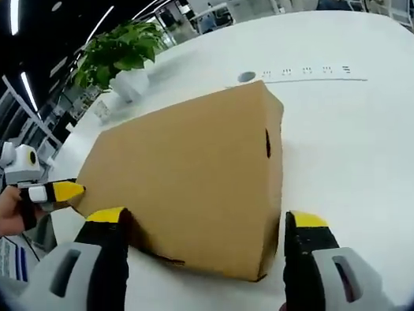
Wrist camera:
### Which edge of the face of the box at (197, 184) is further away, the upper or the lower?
Upper

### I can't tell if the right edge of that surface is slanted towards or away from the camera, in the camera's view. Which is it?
Towards

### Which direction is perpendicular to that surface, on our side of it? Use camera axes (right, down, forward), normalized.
[-0.44, -0.54, -0.72]

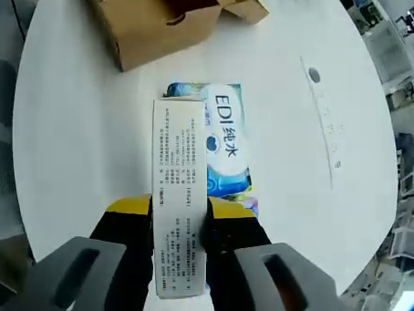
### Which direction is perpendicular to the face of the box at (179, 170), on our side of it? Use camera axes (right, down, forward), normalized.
[0.22, -0.06, -0.97]

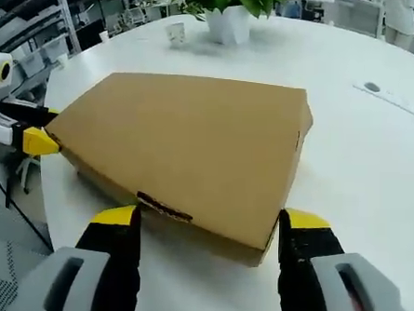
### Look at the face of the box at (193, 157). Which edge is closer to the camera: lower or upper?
Lower

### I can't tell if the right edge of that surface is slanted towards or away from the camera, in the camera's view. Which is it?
Towards

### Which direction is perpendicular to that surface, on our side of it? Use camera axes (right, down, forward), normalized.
[-0.19, -0.64, -0.75]

